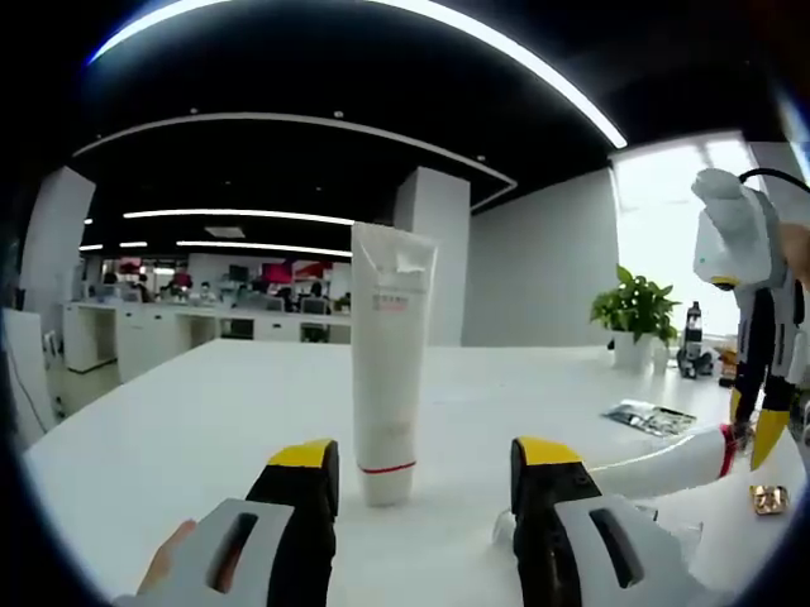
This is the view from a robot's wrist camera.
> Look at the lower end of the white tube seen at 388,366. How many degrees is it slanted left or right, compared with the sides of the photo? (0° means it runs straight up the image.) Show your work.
Ends: lower 383,505; upper 399,225
Result: Left by 3°
